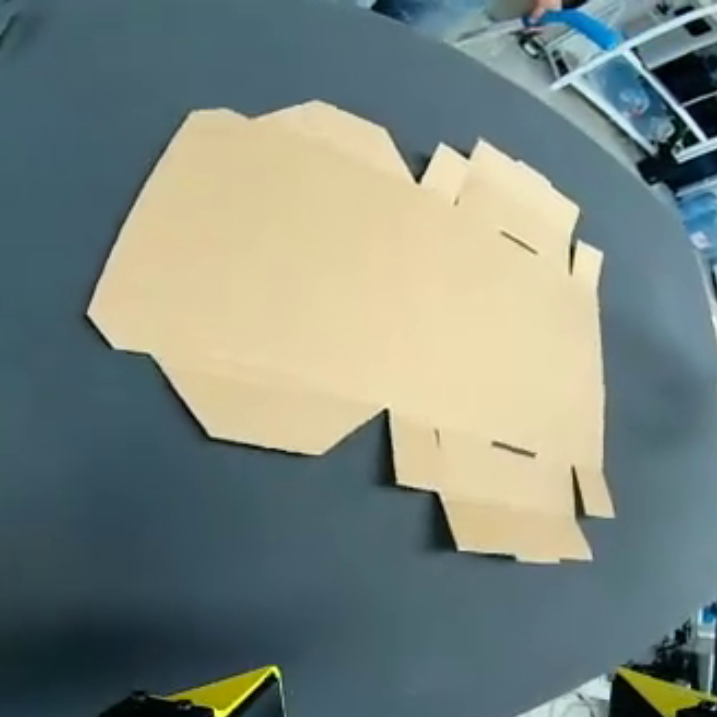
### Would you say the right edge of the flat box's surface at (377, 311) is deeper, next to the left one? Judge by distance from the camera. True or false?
true

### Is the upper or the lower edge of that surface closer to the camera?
lower

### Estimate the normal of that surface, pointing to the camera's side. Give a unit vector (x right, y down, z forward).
(0.46, -0.32, -0.83)

